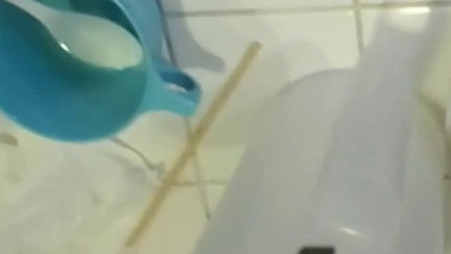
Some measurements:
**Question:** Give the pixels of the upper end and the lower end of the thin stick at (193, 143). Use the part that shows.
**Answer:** (257, 41) and (128, 247)

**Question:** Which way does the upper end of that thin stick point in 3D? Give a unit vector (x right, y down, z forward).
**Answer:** (0.45, -0.71, -0.53)

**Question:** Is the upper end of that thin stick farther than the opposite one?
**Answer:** nope

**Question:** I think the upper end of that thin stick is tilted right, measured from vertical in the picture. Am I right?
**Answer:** yep

